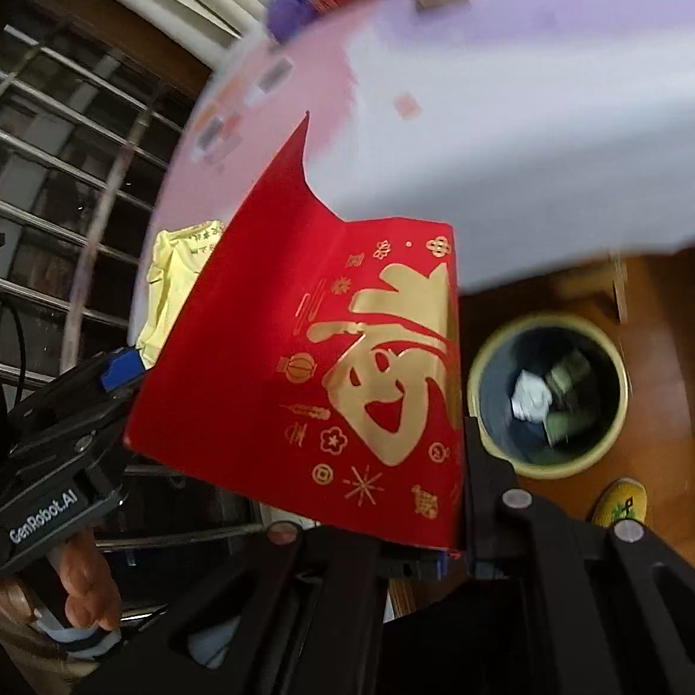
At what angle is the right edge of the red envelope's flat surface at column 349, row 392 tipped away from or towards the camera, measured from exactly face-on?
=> towards by 12 degrees
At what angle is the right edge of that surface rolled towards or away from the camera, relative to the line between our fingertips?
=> away by 3 degrees
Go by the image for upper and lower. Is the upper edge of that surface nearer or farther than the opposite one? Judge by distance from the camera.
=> farther
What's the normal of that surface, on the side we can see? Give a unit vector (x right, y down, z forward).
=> [-0.18, -0.56, -0.81]
